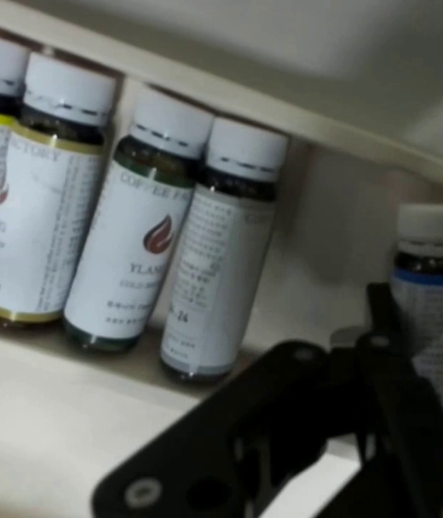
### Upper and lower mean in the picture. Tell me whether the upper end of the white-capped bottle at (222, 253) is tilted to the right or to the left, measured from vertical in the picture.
right

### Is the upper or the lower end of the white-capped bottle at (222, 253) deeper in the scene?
lower

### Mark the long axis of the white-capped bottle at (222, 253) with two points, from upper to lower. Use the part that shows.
(253, 125) and (191, 382)

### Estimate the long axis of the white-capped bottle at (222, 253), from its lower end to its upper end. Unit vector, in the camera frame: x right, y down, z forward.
[0.22, -0.95, -0.21]

